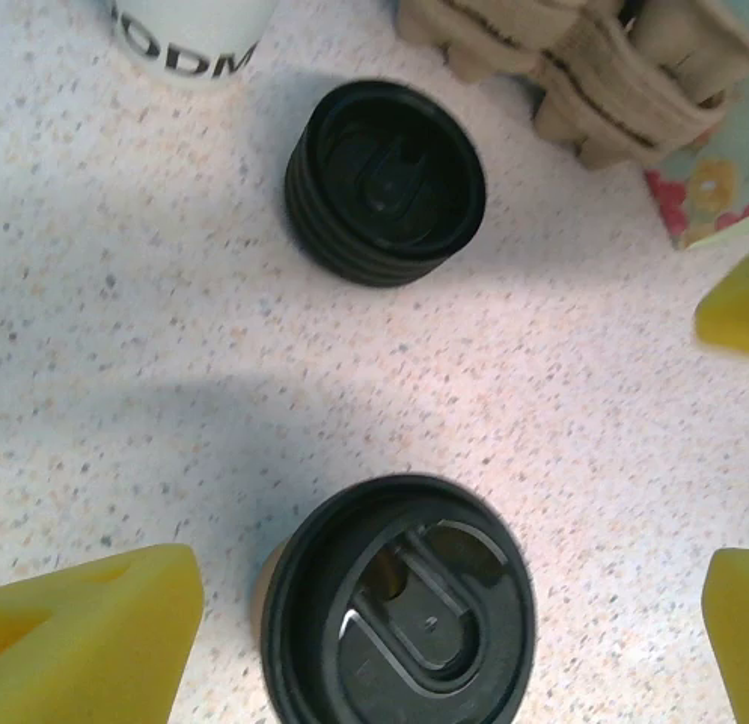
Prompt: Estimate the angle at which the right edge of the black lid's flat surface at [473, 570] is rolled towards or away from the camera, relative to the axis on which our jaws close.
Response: away by 30°

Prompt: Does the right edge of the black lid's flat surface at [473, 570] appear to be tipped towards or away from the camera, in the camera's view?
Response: away

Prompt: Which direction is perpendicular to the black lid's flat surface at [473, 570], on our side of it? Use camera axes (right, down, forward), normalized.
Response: x=0.38, y=-0.27, z=-0.88

